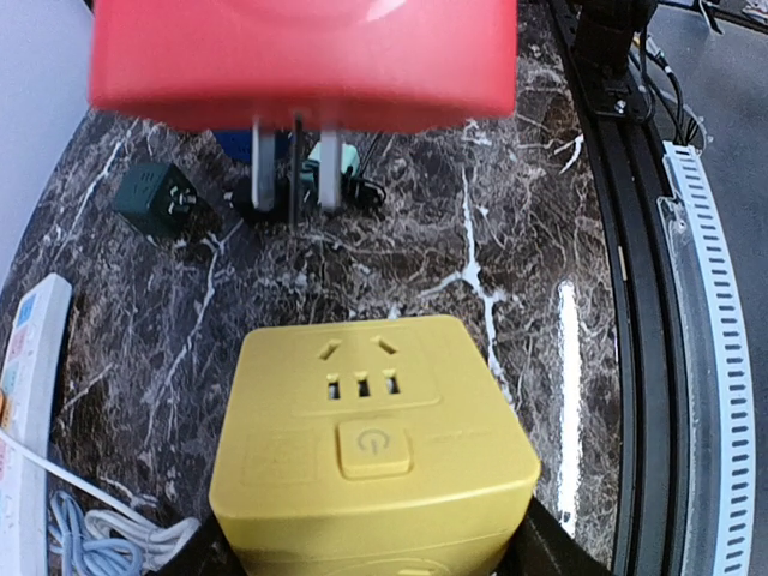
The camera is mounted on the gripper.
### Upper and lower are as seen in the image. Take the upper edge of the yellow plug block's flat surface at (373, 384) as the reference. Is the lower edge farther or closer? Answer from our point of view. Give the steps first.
Normal (right, down, forward): (-0.02, -0.88, -0.47)
Result: closer

